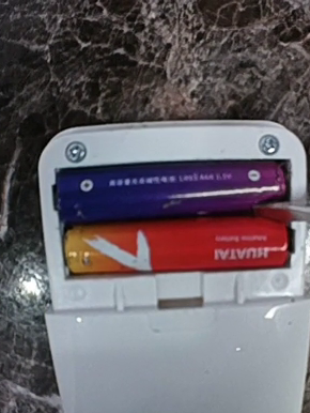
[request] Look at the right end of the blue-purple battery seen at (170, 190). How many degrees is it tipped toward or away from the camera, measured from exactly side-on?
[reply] Away by 4 deg
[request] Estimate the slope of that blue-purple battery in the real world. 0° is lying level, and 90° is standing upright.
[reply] 1 deg
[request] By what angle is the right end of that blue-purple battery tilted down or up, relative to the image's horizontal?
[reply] Up by 4 deg
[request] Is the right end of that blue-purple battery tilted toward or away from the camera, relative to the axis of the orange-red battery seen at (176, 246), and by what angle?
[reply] Away by 2 deg
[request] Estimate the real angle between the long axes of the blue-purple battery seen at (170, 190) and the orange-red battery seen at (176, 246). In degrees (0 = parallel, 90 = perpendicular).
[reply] 2 deg
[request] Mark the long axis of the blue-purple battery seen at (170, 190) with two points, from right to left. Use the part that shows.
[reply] (286, 185) and (55, 199)
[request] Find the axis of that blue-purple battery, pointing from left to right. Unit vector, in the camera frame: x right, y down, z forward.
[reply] x=1.00, y=-0.07, z=0.01
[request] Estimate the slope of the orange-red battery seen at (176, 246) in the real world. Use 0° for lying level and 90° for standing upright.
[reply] 1 deg
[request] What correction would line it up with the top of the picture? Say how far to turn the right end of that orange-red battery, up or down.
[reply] Turn it down by 3 deg
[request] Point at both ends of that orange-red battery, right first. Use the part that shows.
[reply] (288, 241) and (64, 252)
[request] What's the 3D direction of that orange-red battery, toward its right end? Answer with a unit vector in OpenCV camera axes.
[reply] x=1.00, y=-0.05, z=-0.02
